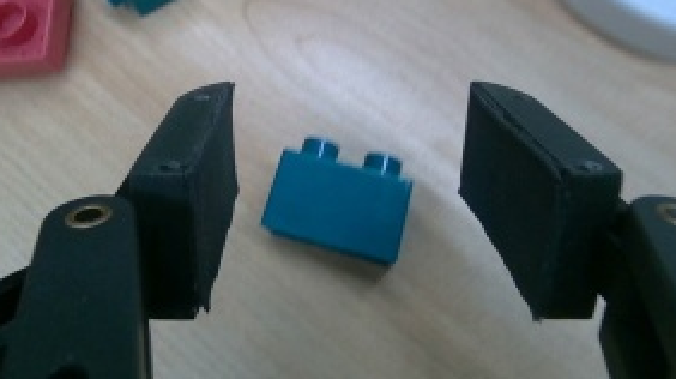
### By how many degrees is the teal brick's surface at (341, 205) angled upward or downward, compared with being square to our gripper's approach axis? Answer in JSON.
{"direction": "up", "degrees": 35}

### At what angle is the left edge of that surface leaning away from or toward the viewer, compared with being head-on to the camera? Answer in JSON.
{"direction": "away", "degrees": 1}

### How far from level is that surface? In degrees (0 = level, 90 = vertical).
5 deg

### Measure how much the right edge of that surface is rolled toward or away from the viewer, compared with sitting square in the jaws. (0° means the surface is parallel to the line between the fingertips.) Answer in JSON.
{"direction": "toward", "degrees": 5}

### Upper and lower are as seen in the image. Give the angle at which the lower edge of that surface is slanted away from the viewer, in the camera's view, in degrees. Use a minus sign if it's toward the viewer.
-5

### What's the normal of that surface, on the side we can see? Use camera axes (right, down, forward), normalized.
x=-0.03, y=-0.12, z=-0.99

